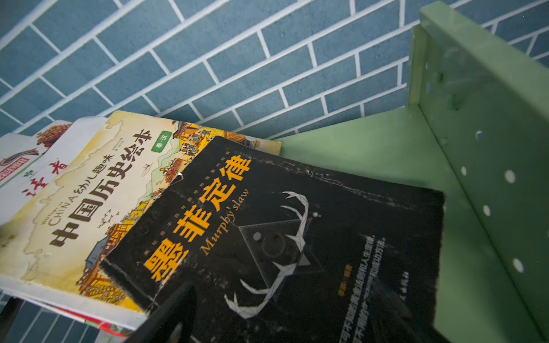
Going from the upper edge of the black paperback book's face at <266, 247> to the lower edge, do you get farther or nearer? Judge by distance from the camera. nearer
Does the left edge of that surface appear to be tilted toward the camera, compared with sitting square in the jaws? no
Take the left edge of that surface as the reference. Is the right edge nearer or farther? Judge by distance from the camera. nearer
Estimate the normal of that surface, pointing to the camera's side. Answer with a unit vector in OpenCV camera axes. x=-0.20, y=-0.63, z=-0.75
